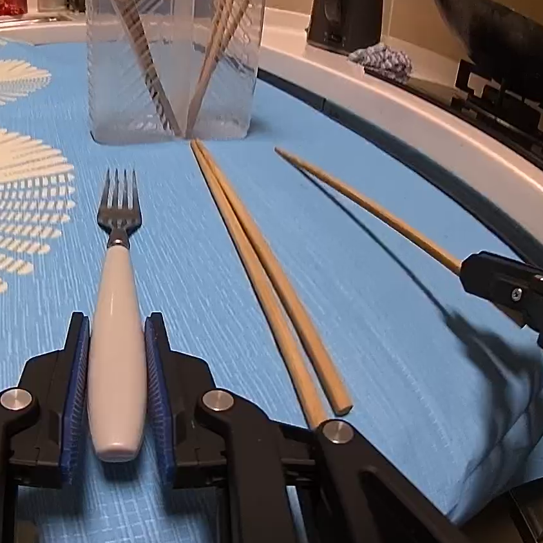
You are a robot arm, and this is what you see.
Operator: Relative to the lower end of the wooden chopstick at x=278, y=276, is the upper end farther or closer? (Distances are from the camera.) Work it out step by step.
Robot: Ends: upper x=198, y=143; lower x=346, y=414
Axis, lower to upper (right, down, forward): [-0.36, -0.64, 0.68]
Result: farther
